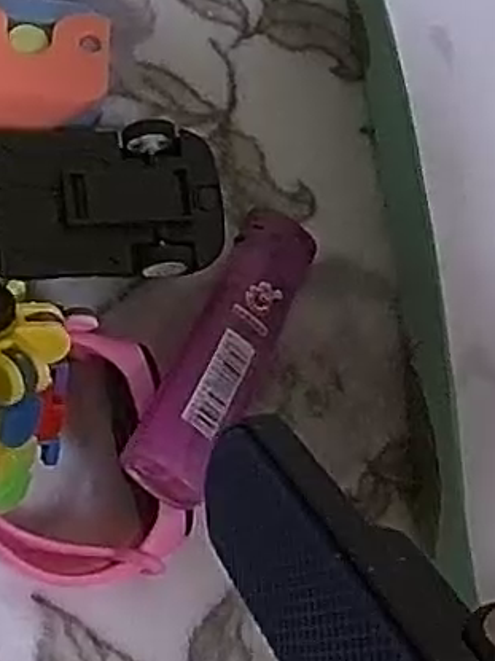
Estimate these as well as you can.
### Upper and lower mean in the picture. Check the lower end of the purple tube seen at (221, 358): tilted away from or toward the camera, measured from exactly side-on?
Toward

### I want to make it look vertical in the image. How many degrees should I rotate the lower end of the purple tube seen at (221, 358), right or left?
Turn it 27° right

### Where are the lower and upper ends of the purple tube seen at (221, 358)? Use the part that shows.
(149, 493) and (287, 219)

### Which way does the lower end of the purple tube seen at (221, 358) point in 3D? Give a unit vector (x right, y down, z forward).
(-0.33, 0.69, -0.65)

